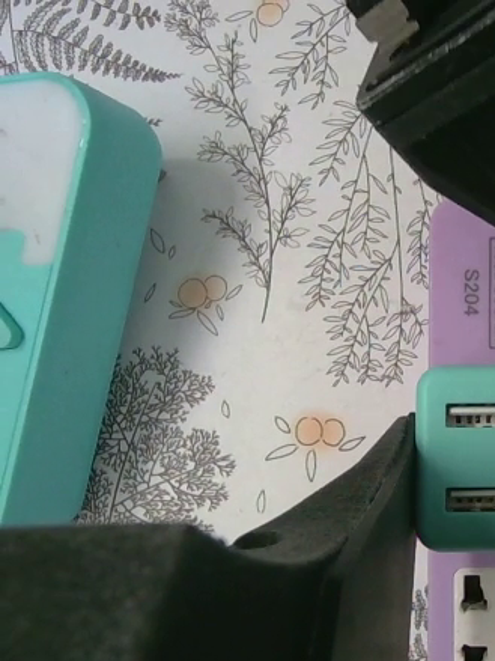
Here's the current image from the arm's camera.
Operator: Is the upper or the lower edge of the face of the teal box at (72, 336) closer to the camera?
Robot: the upper edge
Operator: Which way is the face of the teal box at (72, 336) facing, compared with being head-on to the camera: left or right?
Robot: right
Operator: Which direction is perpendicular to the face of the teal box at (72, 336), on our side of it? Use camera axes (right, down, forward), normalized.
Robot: x=0.83, y=0.24, z=-0.51
